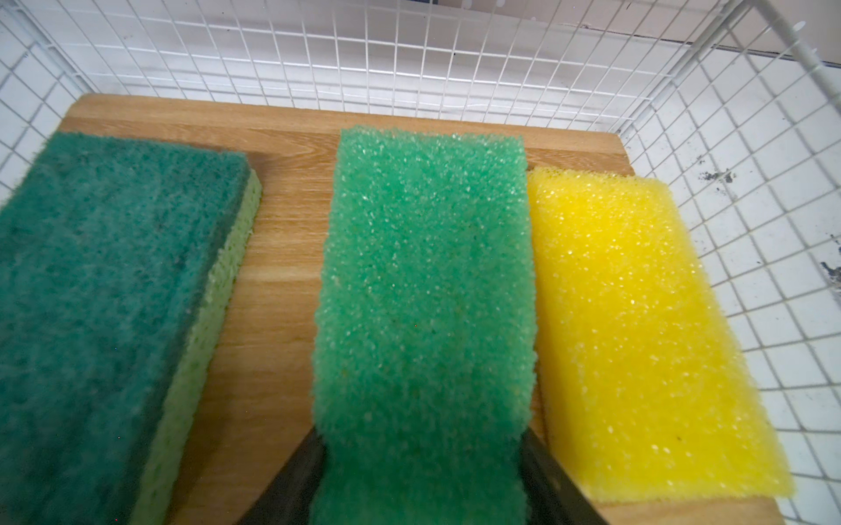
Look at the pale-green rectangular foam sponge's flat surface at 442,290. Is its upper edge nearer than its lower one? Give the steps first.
Normal (right, down, forward): (0.08, -0.33, -0.94)
Result: No.
